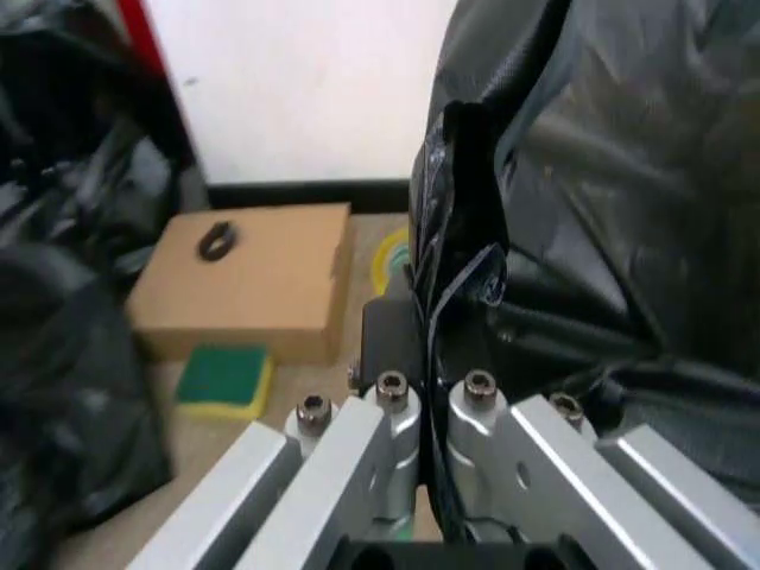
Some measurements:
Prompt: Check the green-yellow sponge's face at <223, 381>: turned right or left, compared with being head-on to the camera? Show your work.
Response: Normal (right, down, forward): [-0.10, -0.65, -0.76]
Result: Left.

